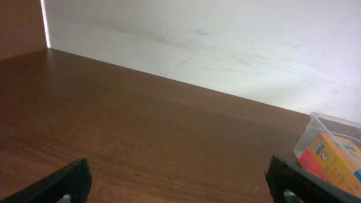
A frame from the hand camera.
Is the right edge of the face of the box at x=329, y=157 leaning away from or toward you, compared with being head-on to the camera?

Toward.

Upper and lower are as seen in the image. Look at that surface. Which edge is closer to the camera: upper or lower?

Lower.

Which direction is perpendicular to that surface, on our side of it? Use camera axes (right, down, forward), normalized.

[-0.98, -0.19, 0.01]

